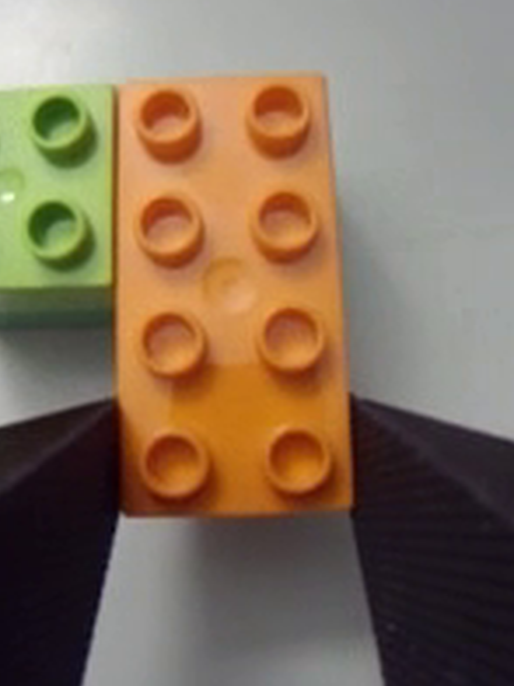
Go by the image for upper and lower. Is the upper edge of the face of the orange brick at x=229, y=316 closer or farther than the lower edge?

Farther

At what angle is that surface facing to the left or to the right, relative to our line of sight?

Left by 2°

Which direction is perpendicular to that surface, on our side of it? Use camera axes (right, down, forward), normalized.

[-0.01, -0.11, -0.99]

